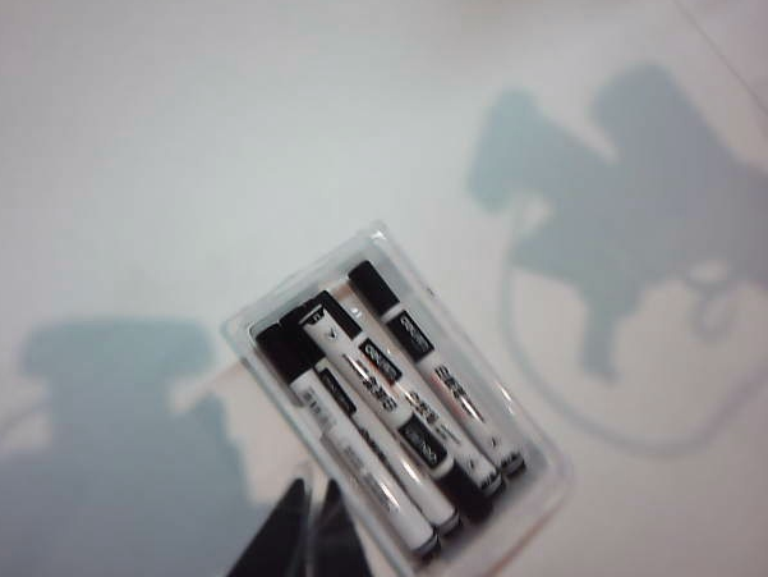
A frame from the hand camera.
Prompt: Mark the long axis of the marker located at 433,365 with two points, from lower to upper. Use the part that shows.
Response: 515,476 and 358,265

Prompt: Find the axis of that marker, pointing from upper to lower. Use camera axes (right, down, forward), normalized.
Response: (0.60, 0.80, -0.07)

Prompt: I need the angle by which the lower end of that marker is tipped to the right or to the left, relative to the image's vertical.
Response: to the right by 37 degrees

